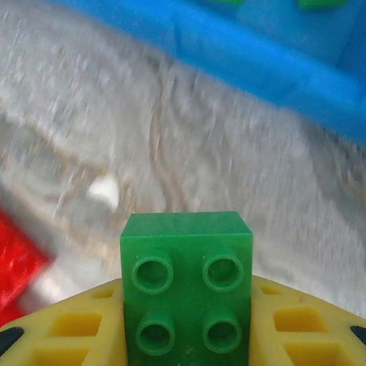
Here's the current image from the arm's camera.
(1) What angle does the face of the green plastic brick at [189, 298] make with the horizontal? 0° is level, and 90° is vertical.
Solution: 13 degrees
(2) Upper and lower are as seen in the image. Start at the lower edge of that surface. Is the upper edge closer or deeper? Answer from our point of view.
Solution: closer
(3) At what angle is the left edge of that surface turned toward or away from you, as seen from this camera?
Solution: toward by 5 degrees
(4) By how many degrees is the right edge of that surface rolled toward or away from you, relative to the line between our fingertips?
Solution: away by 4 degrees
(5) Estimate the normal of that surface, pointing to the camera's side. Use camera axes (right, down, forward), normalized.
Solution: x=0.06, y=0.11, z=-0.99
